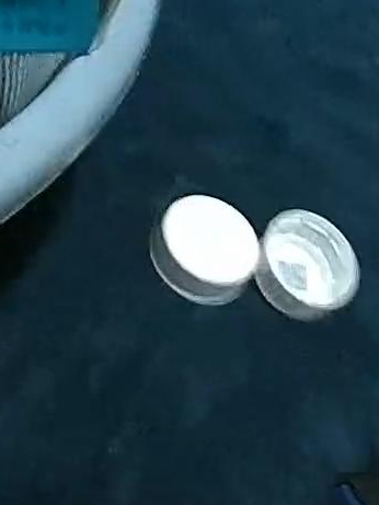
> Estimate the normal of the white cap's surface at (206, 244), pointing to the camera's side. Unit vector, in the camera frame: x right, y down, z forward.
x=0.36, y=-0.48, z=-0.80
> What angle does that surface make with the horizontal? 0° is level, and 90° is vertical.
3°.
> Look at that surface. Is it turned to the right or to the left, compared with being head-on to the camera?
Right.
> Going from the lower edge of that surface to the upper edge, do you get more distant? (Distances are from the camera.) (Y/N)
Y
